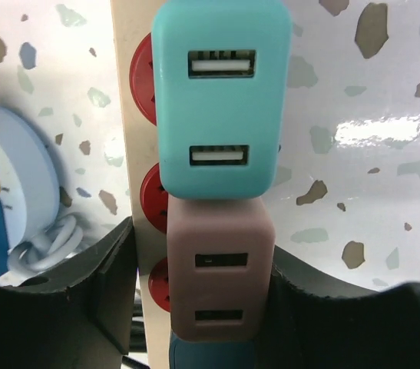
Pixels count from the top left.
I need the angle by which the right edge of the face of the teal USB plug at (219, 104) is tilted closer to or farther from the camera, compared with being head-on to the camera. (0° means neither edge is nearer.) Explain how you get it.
Normal (right, down, forward): (0.00, 0.44, -0.90)
Result: farther by 2 degrees
